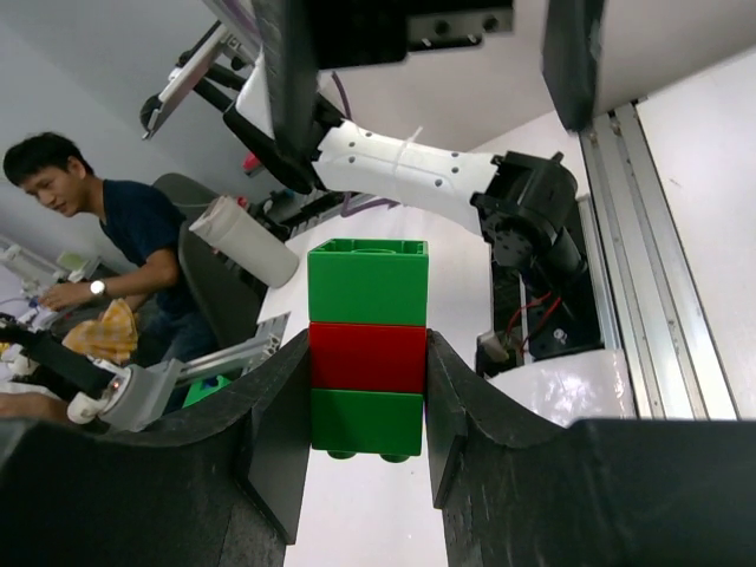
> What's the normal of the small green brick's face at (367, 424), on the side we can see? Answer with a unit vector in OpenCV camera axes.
(-0.08, 0.12, -0.99)
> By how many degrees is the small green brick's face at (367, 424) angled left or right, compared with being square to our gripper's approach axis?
4° left.
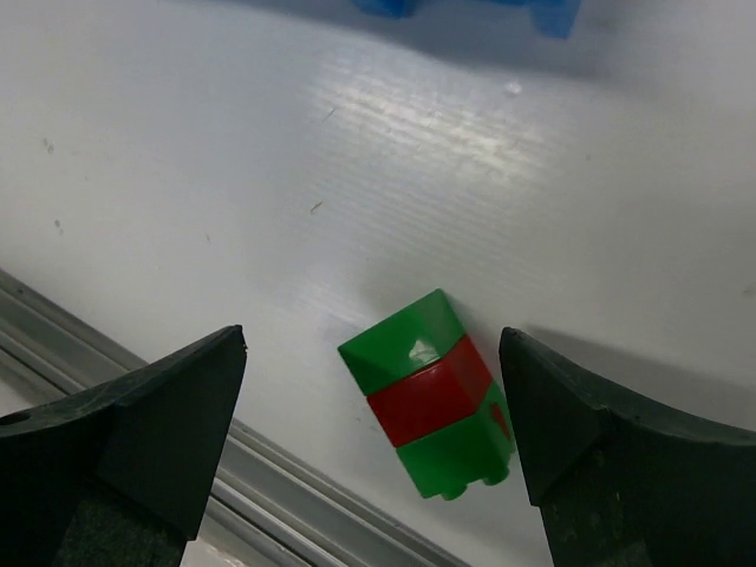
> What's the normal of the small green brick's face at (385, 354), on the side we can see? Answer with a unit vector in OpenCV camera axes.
(-0.38, 0.05, -0.92)
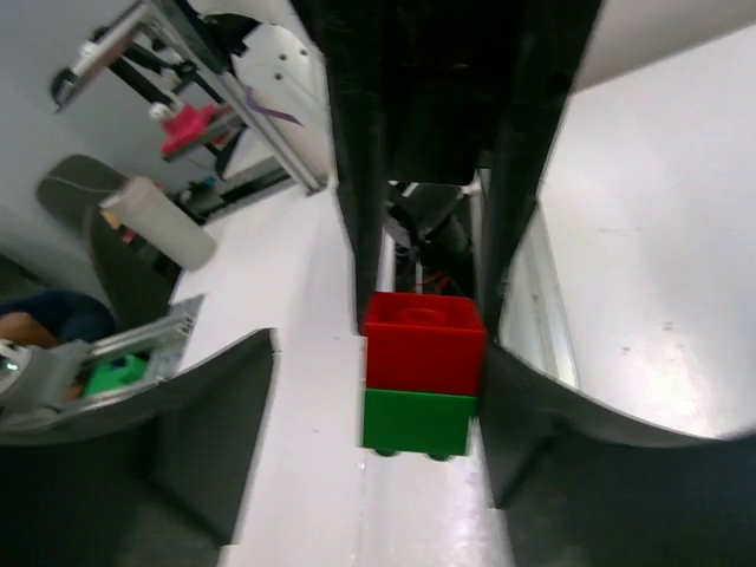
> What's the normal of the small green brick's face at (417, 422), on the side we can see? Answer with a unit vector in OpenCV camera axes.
(-0.09, 0.23, -0.97)
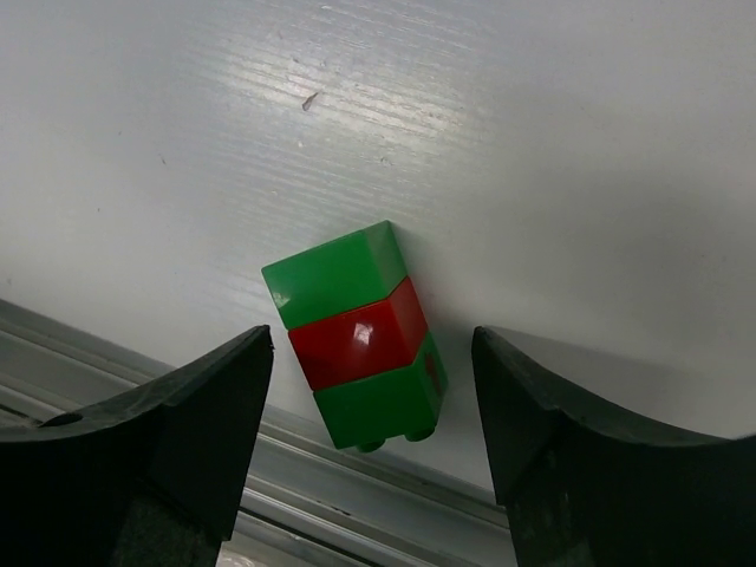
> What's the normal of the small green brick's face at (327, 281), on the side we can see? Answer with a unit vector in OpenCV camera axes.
(-0.24, 0.17, -0.96)
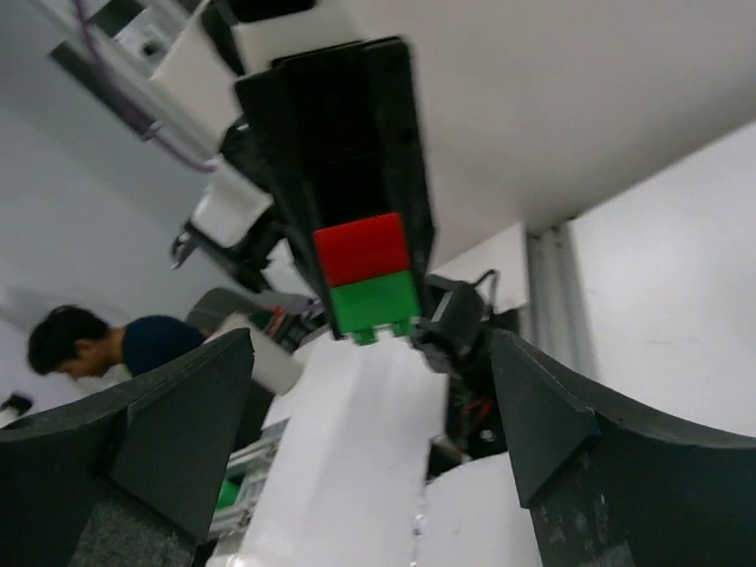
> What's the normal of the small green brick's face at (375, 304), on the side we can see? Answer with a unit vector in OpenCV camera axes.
(0.06, 0.10, -0.99)
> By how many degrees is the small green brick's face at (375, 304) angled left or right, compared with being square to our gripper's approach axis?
7° right.
